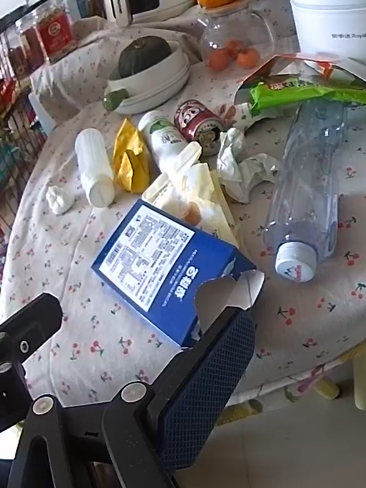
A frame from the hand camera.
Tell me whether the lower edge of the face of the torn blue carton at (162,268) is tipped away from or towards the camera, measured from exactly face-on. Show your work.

Normal (right, down, forward): [-0.57, -0.48, -0.66]
Result: towards

